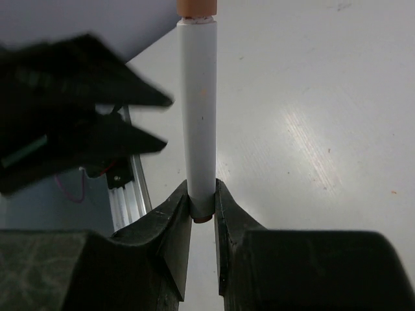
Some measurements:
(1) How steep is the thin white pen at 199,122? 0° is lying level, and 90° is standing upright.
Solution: 47°
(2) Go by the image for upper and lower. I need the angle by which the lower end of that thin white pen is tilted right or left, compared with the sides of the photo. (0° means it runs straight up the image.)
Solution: 1° right
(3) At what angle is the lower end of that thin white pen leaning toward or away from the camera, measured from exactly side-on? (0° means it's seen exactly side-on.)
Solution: 32° away
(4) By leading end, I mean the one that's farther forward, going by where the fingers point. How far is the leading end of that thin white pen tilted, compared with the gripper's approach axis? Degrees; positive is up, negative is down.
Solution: 74
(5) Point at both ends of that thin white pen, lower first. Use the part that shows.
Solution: 201,218 and 198,17
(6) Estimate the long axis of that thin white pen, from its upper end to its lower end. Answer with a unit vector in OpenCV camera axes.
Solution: [0.00, 0.82, 0.57]
